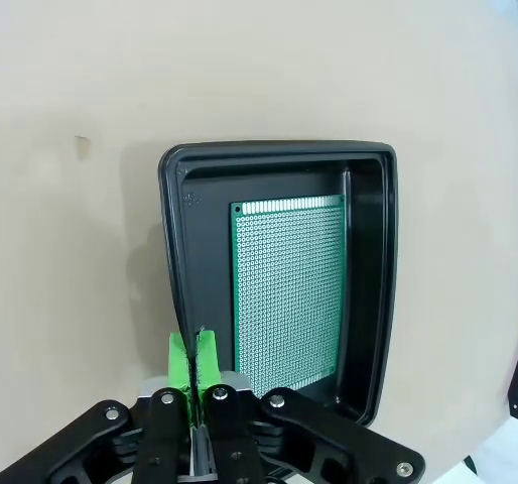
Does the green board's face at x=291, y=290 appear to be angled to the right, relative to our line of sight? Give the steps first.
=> Normal (right, down, forward): [0.47, 0.16, -0.87]
Result: Yep
